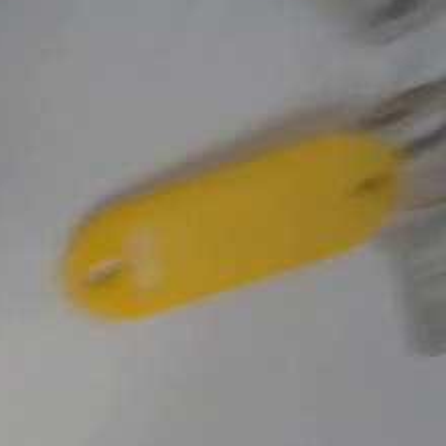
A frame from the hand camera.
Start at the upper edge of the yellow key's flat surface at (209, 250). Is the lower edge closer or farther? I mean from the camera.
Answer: Farther.
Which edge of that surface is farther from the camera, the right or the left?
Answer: Right.
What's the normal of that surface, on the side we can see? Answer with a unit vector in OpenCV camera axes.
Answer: x=0.48, y=0.45, z=-0.75
